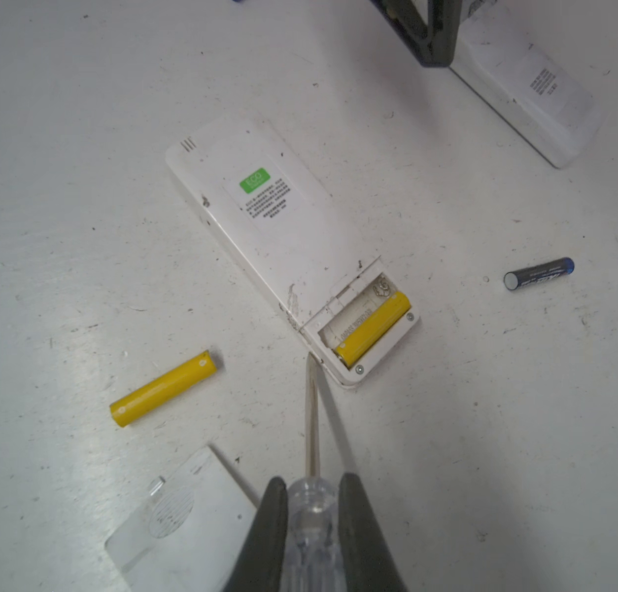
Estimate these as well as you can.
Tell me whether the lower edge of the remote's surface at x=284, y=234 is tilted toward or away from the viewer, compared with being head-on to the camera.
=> toward the viewer
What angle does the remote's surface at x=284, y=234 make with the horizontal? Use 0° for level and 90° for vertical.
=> 2°
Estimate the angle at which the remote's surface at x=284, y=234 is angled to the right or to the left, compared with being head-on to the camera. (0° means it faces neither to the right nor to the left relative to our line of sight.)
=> 11° to the right
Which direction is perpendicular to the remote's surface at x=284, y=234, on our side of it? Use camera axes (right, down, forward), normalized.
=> [0.24, -0.33, -0.92]
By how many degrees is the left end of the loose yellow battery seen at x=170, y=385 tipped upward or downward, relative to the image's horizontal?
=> 31° downward
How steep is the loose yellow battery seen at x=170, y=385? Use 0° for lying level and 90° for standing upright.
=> 1°
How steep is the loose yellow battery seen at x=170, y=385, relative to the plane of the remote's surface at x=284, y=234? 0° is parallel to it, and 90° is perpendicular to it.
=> 3°
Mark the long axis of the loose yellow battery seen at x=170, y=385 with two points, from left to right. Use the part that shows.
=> x=113, y=419 and x=220, y=355
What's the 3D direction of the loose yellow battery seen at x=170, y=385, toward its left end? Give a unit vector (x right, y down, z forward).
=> [-0.83, 0.45, -0.32]
